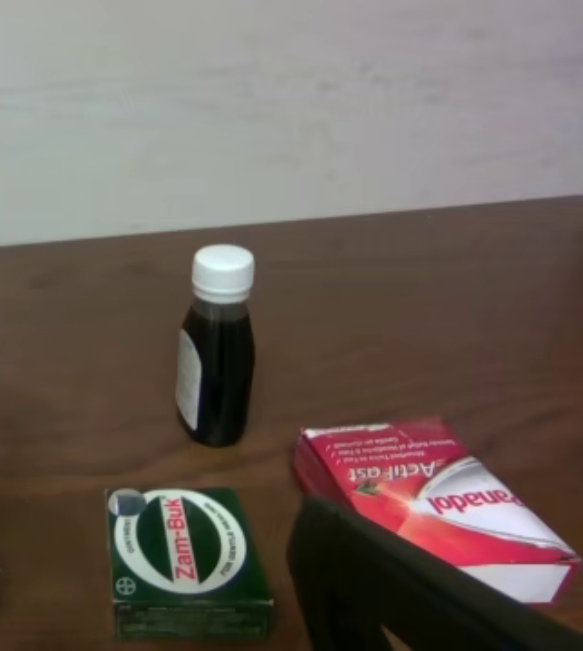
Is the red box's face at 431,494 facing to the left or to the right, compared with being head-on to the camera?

right

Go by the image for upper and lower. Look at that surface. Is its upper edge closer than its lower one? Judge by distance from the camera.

no

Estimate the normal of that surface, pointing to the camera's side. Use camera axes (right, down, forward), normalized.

[0.13, -0.84, -0.52]

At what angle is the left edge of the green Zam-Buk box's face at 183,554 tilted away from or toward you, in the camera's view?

6 degrees toward

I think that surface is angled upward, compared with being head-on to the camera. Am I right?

yes

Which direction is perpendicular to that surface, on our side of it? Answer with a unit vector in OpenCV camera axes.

[0.13, -0.84, -0.52]

